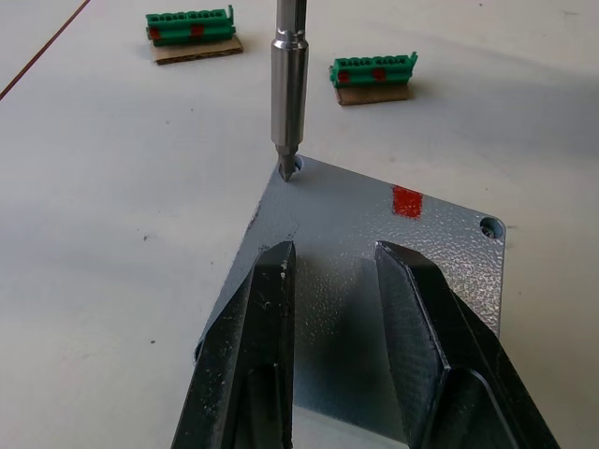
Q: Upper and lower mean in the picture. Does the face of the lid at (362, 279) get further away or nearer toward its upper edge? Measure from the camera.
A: further away
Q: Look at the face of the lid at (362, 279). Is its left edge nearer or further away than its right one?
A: nearer
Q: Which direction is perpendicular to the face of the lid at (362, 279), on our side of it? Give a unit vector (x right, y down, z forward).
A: [0.08, -0.44, -0.89]
